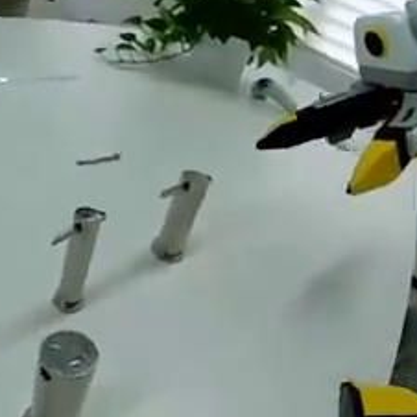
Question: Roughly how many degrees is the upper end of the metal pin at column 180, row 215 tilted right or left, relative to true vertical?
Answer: 1 deg left

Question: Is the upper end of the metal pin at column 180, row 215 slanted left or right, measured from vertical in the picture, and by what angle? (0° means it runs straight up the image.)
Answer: 21 deg right

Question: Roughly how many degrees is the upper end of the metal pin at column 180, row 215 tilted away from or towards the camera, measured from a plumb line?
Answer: 1 deg towards

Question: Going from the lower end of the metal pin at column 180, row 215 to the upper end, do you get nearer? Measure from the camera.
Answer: yes

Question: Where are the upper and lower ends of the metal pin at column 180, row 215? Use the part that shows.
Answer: column 197, row 171 and column 163, row 260

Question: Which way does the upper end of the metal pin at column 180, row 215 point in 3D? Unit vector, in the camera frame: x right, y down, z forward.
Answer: x=0.34, y=-0.81, z=-0.48

